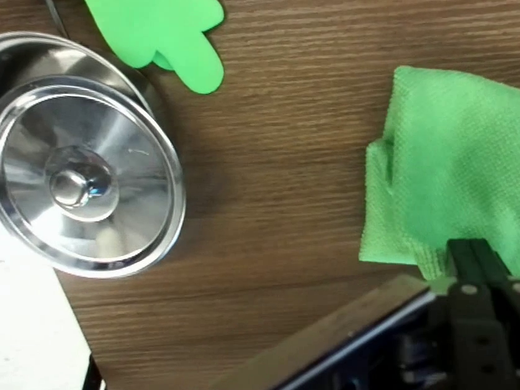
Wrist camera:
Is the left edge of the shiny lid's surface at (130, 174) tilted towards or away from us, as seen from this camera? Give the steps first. Normal (right, down, forward): [-0.27, 0.25, -0.93]
Result: away
